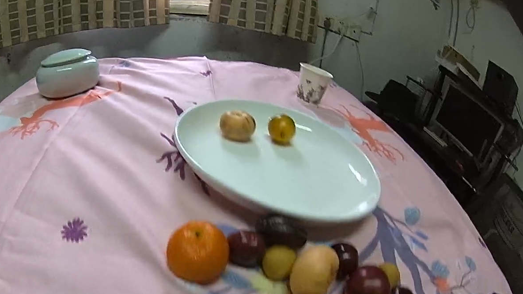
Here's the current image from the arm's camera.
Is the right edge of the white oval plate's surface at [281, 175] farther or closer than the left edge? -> Farther
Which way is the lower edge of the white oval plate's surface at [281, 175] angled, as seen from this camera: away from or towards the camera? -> Towards
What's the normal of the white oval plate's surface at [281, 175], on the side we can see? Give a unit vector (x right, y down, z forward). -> x=0.23, y=-0.85, z=-0.47
